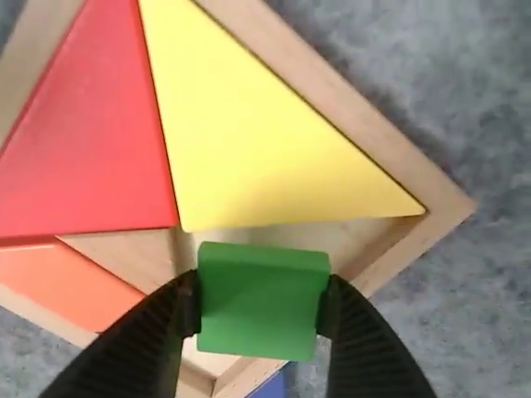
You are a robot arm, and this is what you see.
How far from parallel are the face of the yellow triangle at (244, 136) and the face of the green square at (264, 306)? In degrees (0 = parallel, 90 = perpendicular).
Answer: 4 degrees.
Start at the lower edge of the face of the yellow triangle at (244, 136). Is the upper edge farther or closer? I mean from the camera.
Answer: Closer.
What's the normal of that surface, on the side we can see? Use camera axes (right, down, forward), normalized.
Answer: [0.02, 0.40, -0.92]
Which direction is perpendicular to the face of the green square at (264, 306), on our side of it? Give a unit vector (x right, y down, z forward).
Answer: [-0.05, 0.38, -0.93]
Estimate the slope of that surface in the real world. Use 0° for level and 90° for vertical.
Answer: 4 degrees.
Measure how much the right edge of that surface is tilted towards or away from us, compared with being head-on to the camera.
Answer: Towards by 4 degrees.
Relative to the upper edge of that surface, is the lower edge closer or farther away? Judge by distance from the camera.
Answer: Farther away.
